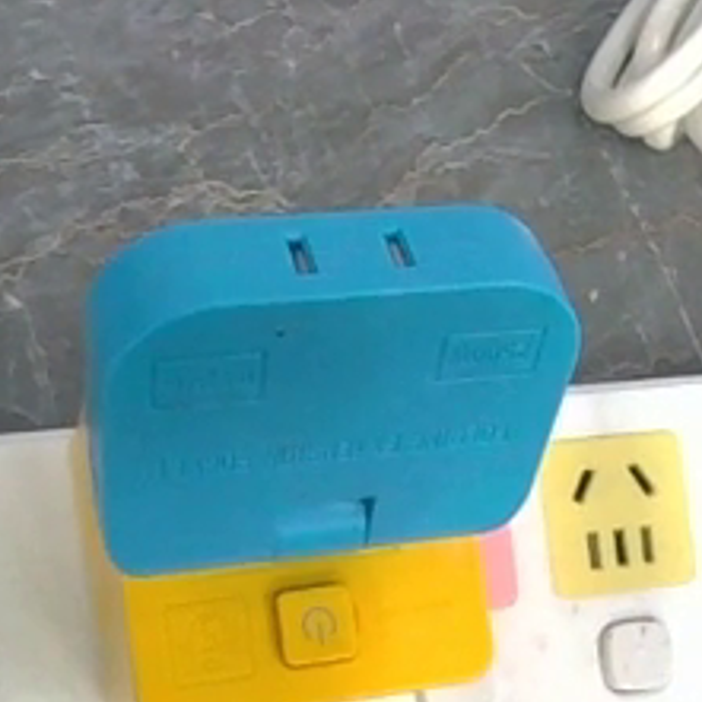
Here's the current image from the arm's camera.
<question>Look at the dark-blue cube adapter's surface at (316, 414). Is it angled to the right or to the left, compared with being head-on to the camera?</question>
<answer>To the right.</answer>
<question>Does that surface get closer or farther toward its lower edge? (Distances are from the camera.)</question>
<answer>Farther.</answer>
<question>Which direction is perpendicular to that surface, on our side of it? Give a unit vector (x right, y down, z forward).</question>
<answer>[0.24, 0.67, -0.70]</answer>
